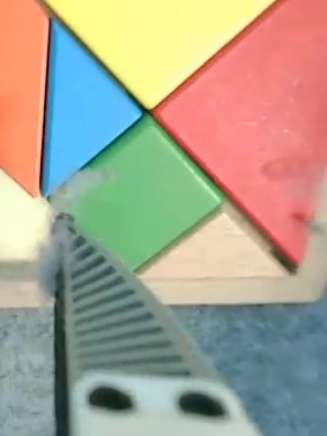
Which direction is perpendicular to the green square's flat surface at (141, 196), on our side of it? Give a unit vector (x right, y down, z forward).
x=0.28, y=0.49, z=-0.83
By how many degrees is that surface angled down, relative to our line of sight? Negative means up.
28
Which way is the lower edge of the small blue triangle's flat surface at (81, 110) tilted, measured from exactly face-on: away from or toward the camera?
Away from the camera
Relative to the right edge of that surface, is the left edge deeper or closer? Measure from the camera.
Closer
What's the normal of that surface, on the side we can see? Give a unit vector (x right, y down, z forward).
x=0.26, y=0.47, z=-0.85
